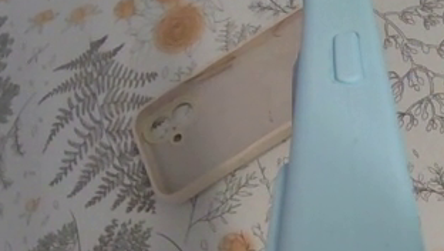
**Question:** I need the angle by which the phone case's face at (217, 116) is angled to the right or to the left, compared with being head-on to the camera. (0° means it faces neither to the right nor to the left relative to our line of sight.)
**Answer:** 30 deg left.

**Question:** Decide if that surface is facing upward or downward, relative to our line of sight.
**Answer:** Up.

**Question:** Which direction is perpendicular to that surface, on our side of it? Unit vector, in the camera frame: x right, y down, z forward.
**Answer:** [-0.45, -0.39, -0.80]

